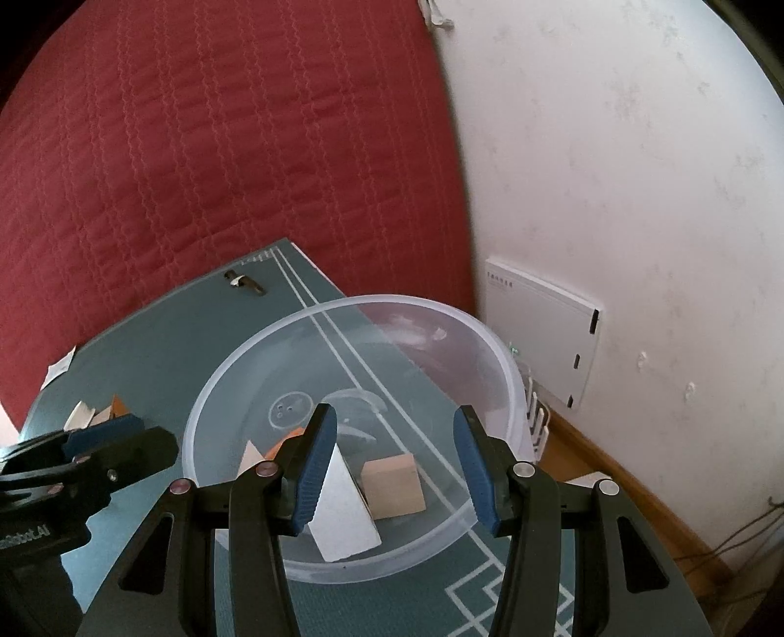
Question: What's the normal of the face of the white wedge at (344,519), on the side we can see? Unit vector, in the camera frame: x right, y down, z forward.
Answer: x=0.03, y=-0.54, z=-0.84

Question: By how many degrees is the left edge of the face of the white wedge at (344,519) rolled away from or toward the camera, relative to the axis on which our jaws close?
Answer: Toward the camera by 1°

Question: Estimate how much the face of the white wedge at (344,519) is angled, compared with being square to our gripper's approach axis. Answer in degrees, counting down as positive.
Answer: -45

